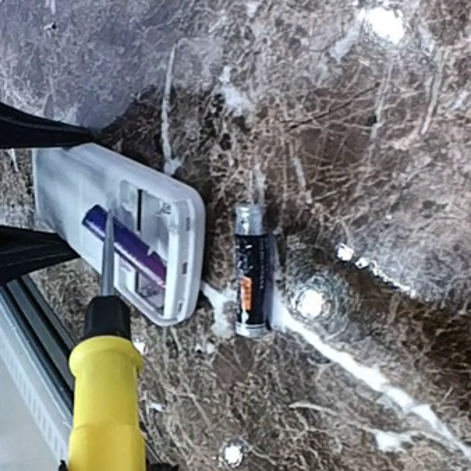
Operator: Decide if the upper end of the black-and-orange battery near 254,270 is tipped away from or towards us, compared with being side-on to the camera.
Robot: Towards.
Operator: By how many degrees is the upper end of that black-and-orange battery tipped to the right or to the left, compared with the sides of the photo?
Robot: Left by 1 degree.
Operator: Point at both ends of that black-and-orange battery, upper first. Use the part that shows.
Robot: 252,203 and 254,337
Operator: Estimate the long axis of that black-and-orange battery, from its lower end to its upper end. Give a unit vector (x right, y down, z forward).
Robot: (-0.03, -0.99, -0.14)
